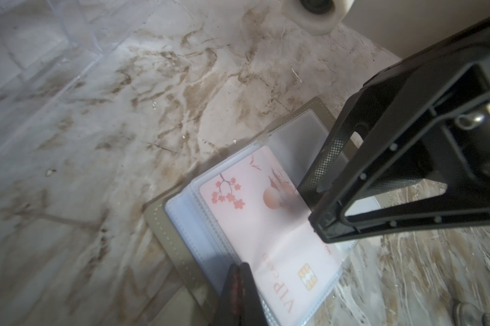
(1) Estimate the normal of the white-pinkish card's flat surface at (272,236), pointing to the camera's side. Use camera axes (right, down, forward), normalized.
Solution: [0.34, -0.34, -0.88]
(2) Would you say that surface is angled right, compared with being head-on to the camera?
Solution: Yes
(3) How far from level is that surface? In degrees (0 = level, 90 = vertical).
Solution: 4°
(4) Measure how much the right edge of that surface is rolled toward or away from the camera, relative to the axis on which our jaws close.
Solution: 18° away from the camera
